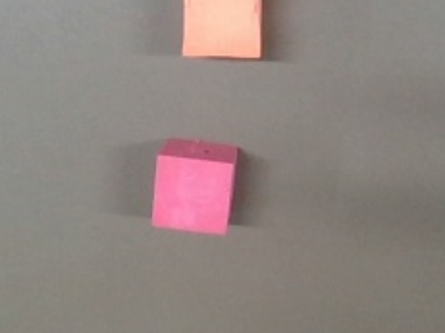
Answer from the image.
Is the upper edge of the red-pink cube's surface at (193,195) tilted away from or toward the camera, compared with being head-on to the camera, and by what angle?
Toward by 18 degrees
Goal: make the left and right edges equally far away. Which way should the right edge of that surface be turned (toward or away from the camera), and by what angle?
Turn it away from the camera by 6 degrees
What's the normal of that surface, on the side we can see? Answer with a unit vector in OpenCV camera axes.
x=-0.07, y=0.27, z=-0.96
